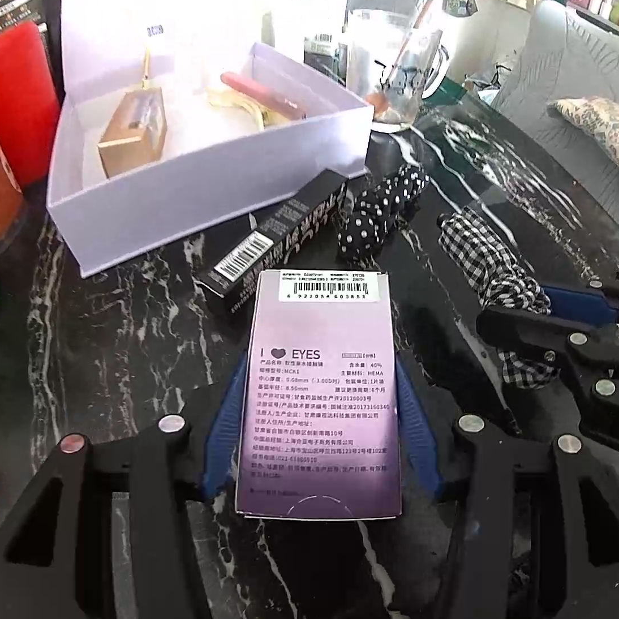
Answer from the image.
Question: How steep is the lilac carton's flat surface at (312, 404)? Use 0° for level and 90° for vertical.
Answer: 4°

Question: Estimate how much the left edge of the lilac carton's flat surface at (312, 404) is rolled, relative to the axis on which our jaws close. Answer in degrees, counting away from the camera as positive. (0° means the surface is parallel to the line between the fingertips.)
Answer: -1

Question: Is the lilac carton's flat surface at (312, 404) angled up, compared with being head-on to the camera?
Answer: yep

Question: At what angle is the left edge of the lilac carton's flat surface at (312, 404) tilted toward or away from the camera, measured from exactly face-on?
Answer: toward by 1°

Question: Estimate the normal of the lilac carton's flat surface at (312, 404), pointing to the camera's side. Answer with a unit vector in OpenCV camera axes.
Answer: (0.01, -0.47, -0.88)

